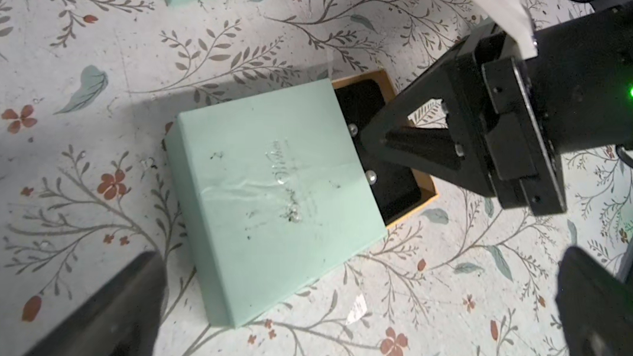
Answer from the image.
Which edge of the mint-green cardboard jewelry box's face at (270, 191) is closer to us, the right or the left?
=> The left edge.
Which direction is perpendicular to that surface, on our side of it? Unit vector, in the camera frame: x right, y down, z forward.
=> x=0.47, y=-0.23, z=-0.85
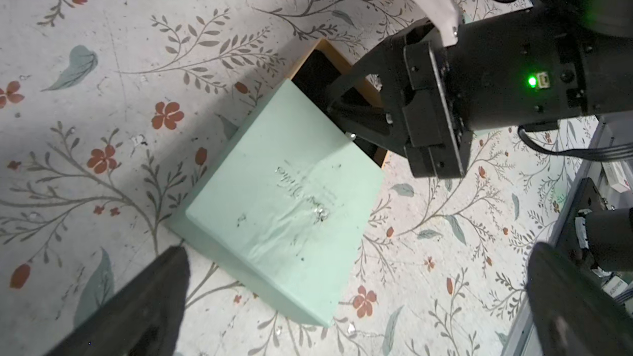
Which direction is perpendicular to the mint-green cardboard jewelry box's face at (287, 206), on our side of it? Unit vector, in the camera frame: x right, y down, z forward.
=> x=0.54, y=-0.15, z=-0.83
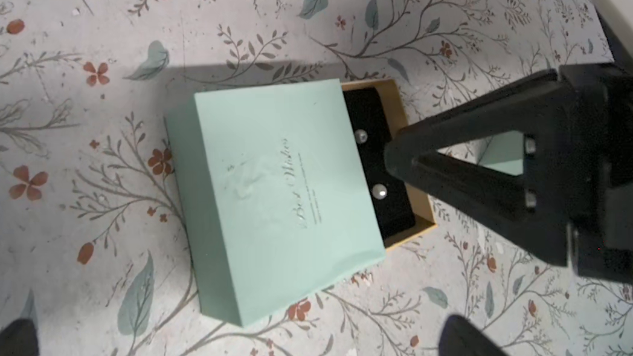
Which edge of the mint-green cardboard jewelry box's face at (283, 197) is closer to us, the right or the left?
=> The left edge.
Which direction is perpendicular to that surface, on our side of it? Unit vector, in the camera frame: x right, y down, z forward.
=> x=0.66, y=-0.15, z=-0.74
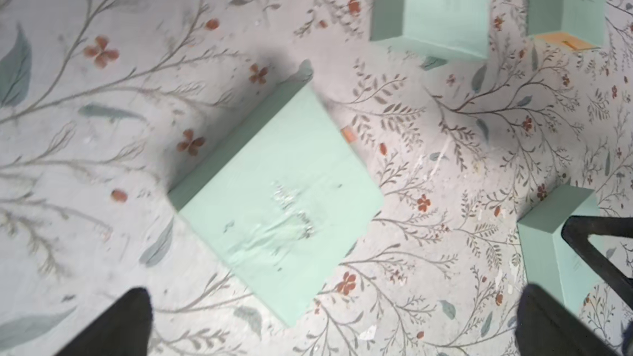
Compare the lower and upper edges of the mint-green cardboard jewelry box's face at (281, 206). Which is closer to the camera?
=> The upper edge.
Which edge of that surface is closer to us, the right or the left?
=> The left edge.
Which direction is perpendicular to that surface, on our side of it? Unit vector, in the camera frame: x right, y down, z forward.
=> x=0.50, y=0.16, z=-0.85
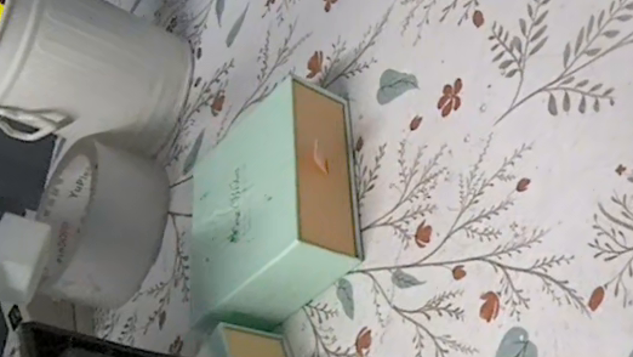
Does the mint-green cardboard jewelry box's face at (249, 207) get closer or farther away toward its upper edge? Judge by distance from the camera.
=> Farther away.
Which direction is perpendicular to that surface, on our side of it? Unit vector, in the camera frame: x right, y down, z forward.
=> x=-0.81, y=-0.30, z=-0.50
